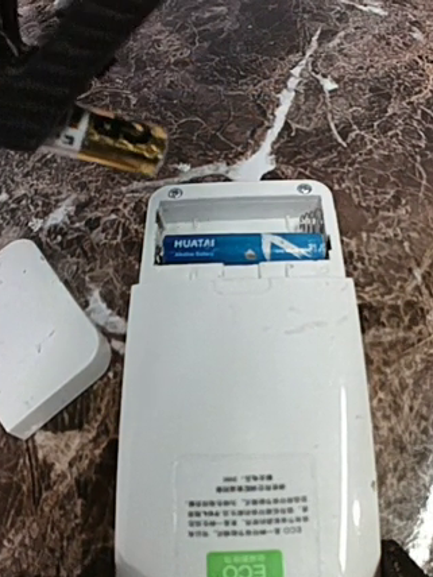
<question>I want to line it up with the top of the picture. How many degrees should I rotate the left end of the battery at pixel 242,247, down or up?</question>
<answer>turn it 2° up</answer>
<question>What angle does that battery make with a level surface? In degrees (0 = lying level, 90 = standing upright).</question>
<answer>3°</answer>
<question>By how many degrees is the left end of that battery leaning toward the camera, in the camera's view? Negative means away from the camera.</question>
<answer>-1</answer>
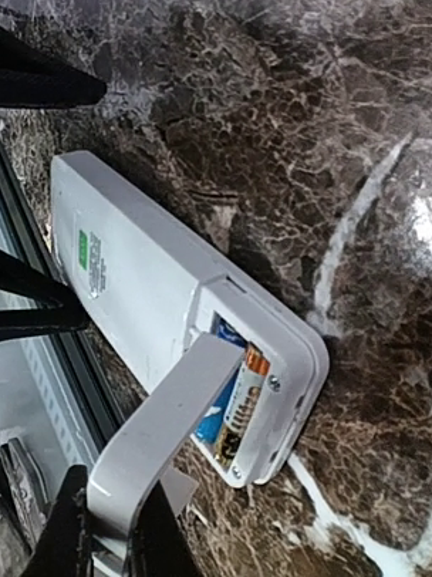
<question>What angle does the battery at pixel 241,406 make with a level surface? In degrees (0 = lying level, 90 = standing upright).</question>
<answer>1°</answer>
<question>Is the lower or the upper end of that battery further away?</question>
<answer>lower</answer>
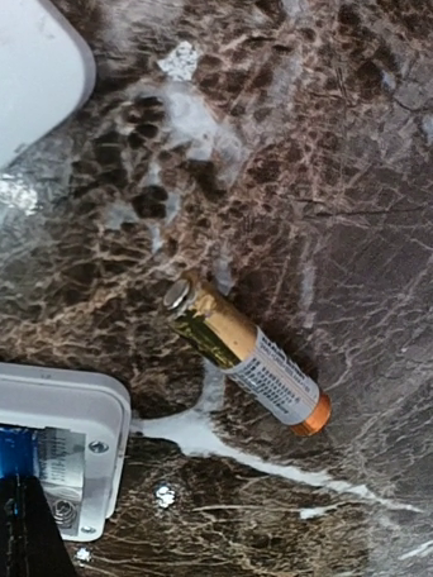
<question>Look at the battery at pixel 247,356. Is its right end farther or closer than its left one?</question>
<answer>farther</answer>
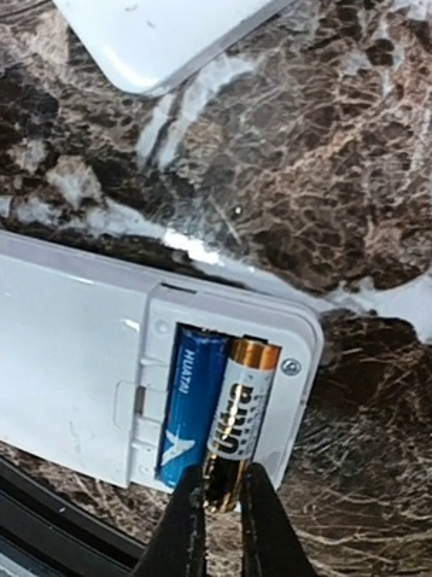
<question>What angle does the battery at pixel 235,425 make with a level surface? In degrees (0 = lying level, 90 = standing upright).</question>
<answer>6°</answer>
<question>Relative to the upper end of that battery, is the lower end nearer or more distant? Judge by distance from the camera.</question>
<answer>more distant</answer>
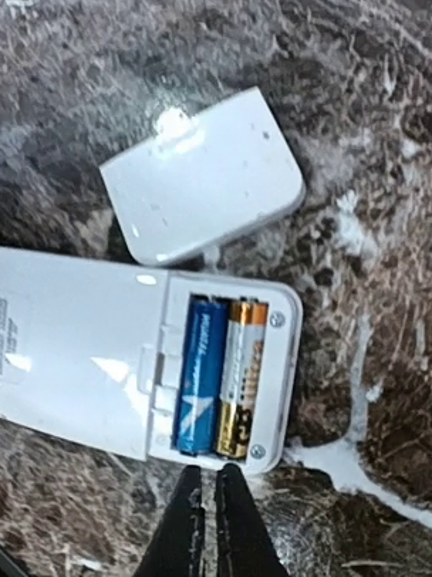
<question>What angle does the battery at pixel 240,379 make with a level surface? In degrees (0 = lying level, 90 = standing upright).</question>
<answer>3°</answer>
